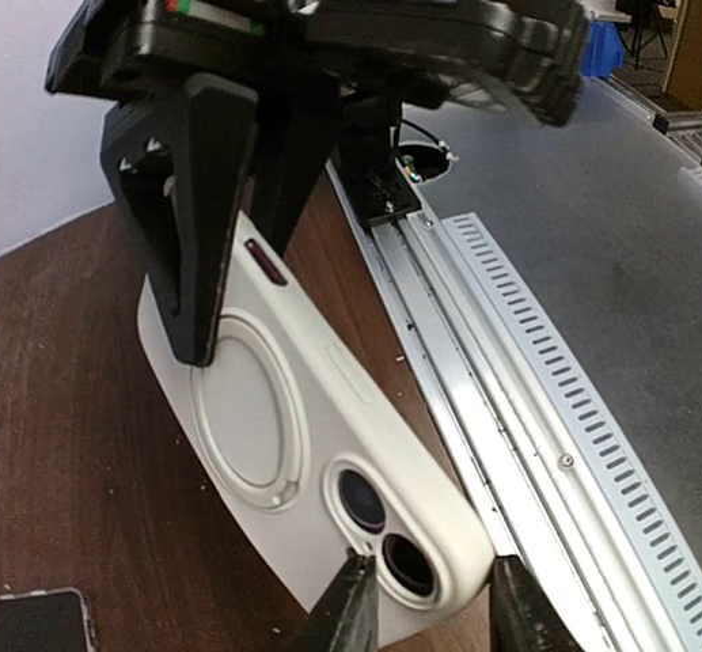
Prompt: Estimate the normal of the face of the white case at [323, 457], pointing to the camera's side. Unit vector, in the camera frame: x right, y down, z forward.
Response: [-0.69, 0.07, -0.72]

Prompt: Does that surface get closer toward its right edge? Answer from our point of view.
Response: Yep.

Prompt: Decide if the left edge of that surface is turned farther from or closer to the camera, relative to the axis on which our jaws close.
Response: Farther from the camera.

